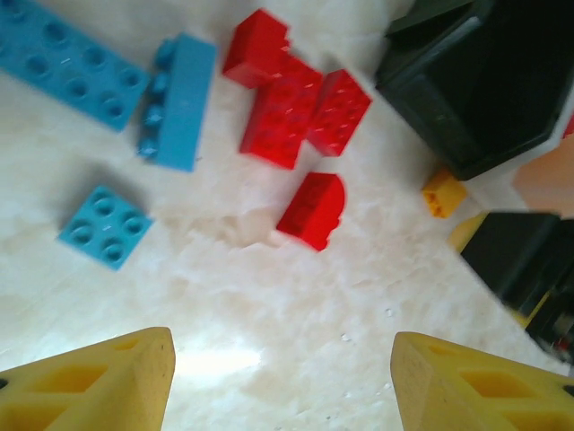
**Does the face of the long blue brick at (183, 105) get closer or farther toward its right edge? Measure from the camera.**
farther

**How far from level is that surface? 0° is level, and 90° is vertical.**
1°

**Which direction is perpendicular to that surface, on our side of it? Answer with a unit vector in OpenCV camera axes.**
[0.49, 0.14, -0.86]

